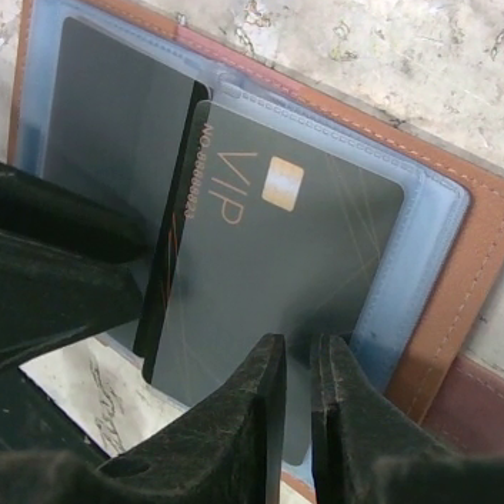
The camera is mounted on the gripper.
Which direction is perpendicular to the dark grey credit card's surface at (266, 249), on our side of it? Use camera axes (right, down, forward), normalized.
(-0.57, 0.20, -0.80)
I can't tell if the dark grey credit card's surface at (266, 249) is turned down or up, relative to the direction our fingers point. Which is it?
Up
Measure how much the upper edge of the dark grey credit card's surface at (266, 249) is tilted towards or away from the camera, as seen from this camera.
Towards by 14 degrees
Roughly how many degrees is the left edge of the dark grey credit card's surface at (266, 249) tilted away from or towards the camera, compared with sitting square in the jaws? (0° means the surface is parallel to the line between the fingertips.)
Away by 28 degrees
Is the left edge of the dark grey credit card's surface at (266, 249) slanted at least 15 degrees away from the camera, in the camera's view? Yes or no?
Yes
